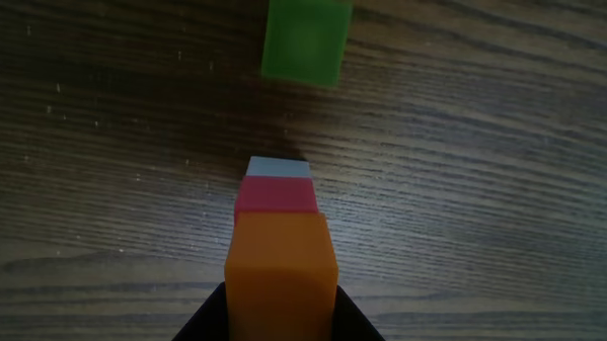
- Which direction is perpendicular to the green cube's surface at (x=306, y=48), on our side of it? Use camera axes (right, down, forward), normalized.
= x=0.01, y=0.35, z=-0.94
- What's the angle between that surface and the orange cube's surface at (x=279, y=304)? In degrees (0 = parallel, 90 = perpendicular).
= 7 degrees
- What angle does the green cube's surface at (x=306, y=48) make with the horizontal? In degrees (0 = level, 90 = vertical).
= 3 degrees
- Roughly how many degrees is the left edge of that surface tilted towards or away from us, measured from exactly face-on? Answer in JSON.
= {"direction": "towards", "degrees": 1}
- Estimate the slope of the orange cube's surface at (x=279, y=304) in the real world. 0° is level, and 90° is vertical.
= 6 degrees
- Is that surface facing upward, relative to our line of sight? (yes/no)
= no
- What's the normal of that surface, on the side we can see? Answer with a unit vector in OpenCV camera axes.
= x=0.03, y=0.23, z=-0.97
